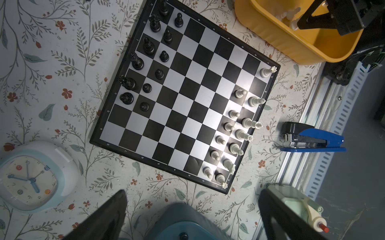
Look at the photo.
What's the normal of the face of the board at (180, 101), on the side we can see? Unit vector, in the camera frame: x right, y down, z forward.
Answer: [0.16, 0.08, -0.98]
